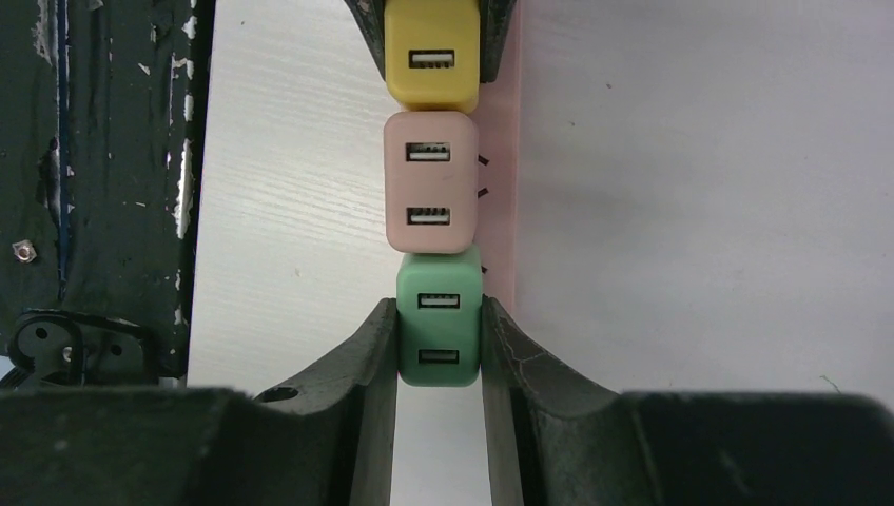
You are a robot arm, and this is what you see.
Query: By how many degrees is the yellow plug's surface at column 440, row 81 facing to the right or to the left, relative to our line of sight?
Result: 3° left
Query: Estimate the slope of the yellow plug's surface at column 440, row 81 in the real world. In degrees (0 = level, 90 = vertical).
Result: 3°
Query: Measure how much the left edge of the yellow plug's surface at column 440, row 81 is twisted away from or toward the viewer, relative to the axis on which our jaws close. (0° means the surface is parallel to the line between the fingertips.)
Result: 3° away
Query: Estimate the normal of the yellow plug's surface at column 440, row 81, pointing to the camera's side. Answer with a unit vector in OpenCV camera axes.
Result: (-0.04, 0.23, -0.97)
